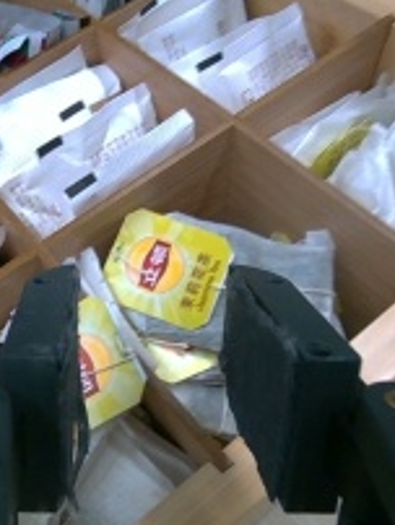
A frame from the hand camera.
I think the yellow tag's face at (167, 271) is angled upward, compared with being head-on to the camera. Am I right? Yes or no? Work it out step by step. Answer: Normal (right, down, forward): (0.09, -0.27, -0.96)
Result: Yes.
